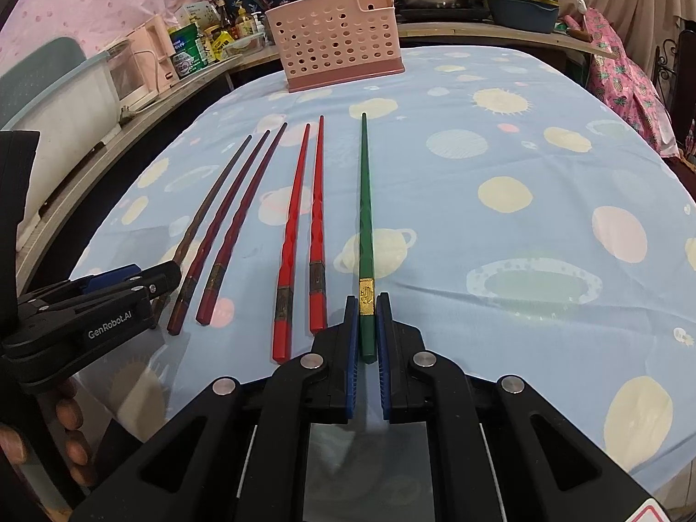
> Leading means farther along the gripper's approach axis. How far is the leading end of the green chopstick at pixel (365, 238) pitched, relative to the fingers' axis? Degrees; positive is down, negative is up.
-31
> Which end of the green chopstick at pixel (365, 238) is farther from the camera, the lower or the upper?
Upper.
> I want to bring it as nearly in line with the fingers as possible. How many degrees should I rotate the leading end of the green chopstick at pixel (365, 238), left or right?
Turn it 1° right.
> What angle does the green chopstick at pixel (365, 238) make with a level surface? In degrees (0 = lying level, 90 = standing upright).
1°.
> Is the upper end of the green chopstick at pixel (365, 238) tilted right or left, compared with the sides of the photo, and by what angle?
1° left.
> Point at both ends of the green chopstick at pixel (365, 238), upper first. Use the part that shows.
(363, 113) and (368, 363)
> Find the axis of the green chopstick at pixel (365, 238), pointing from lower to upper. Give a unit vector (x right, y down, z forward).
(0.03, -0.78, 0.63)
